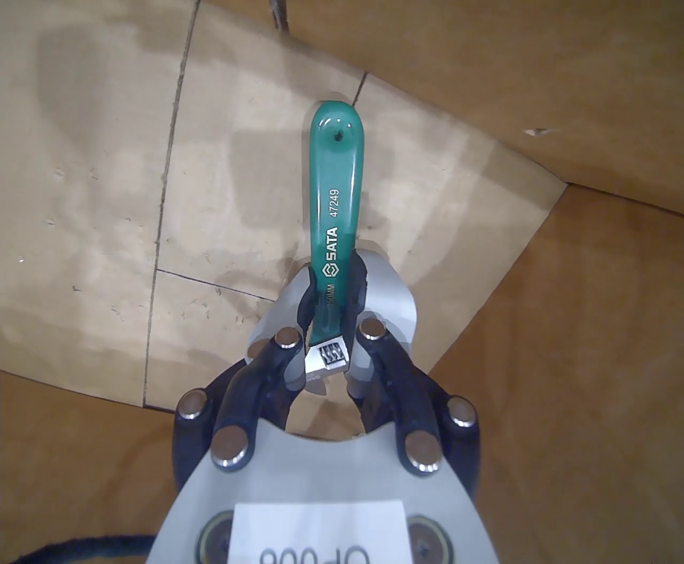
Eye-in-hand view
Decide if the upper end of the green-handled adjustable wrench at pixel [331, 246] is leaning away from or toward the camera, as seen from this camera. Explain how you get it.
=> Ends: upper [337, 101]; lower [325, 380]
Axis, lower to upper (right, down, forward): [0.06, -0.90, -0.43]
Result: Toward the camera
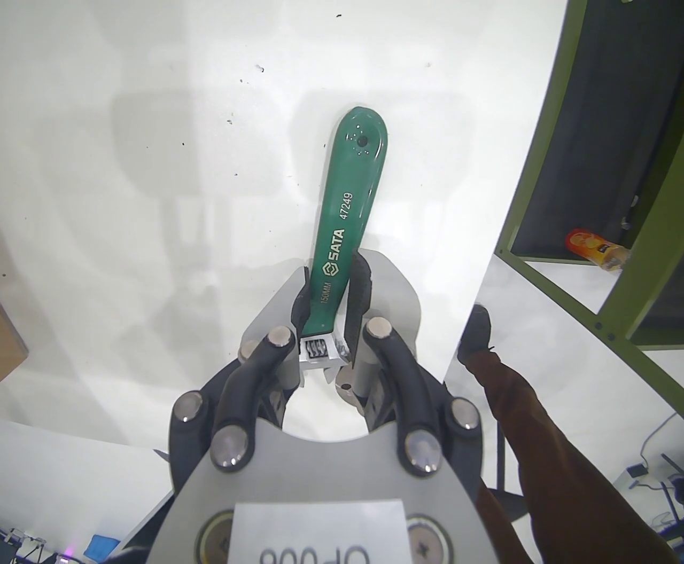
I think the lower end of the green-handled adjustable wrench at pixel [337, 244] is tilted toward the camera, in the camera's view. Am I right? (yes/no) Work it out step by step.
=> Ends: lower [308, 370]; upper [368, 108]
Axis, upper to lower (right, down, forward): [-0.22, 0.86, 0.46]
Result: No
